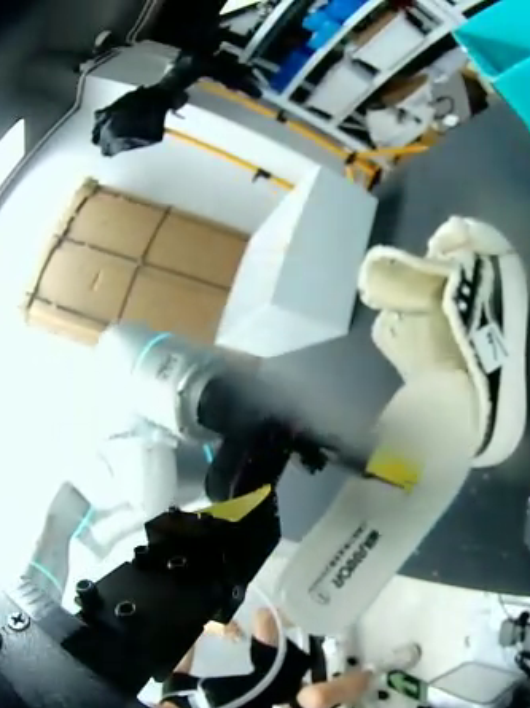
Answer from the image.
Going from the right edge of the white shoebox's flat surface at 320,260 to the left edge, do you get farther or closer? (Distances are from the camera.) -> closer
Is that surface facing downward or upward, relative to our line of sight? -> up
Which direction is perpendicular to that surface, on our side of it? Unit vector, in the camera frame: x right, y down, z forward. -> (0.35, -0.11, -0.93)
